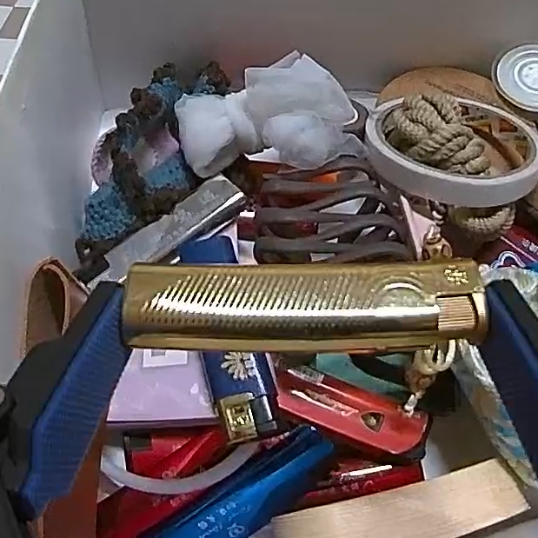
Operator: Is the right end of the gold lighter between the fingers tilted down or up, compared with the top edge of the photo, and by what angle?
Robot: Up by 1 deg.
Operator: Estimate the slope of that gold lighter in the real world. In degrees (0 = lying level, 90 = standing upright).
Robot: 11 deg.
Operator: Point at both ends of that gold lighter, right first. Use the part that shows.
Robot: (486, 299) and (122, 306)
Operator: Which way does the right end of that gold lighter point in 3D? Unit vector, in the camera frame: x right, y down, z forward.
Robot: x=1.00, y=-0.01, z=-0.05
